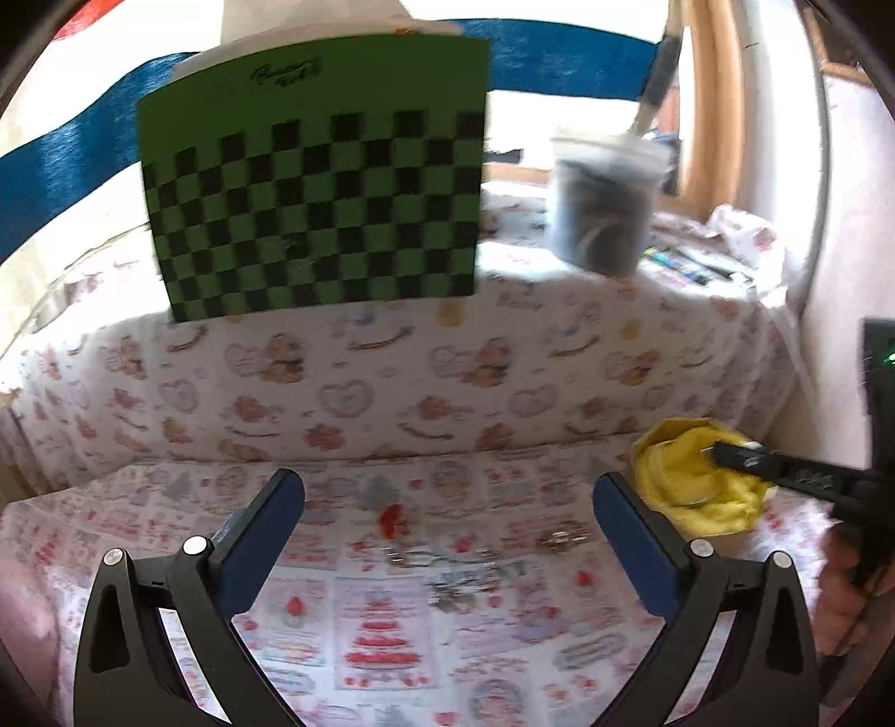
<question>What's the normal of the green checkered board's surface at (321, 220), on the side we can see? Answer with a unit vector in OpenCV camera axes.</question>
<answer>[0.16, 0.59, -0.79]</answer>
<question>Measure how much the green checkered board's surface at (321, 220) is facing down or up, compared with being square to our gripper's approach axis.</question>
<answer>Down by 23 deg</answer>
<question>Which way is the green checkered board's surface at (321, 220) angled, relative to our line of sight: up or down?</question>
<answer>Down</answer>
